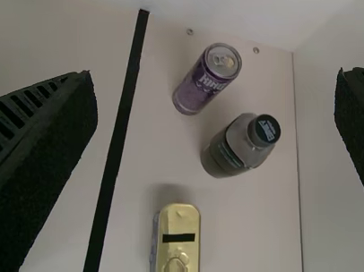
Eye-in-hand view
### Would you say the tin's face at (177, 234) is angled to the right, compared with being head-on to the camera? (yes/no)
Yes

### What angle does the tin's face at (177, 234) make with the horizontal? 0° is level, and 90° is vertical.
2 degrees

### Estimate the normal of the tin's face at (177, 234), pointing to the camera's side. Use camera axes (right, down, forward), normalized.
(0.27, -0.24, -0.93)

